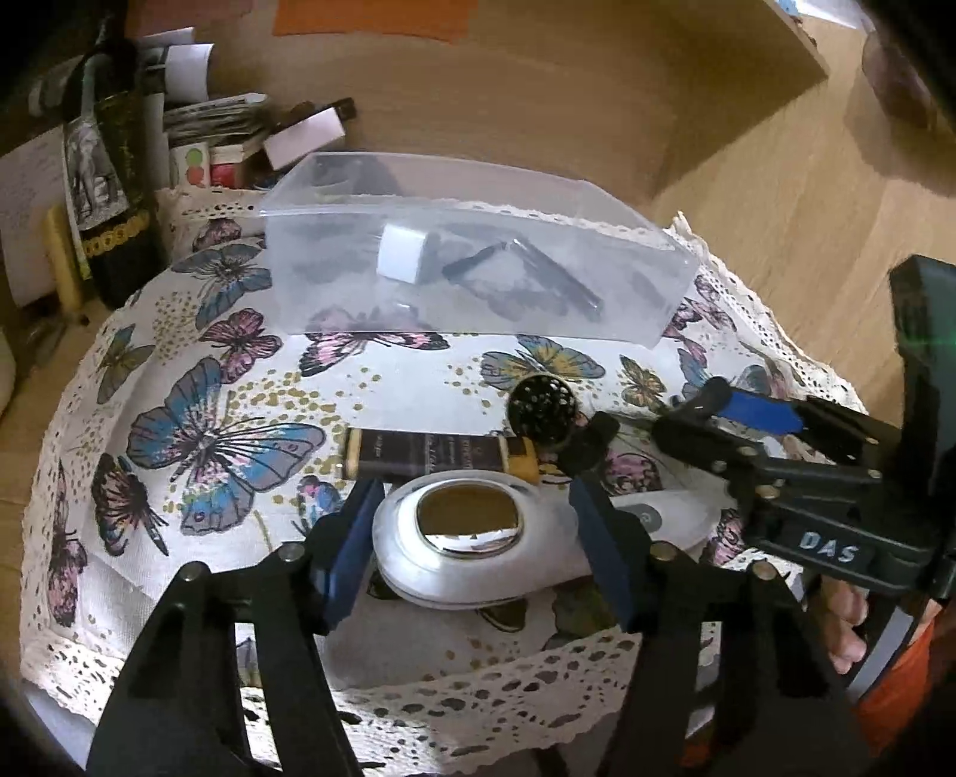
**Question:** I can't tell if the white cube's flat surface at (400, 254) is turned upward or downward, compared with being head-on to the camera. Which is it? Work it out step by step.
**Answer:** Normal (right, down, forward): x=0.20, y=0.79, z=-0.58
Result: Down

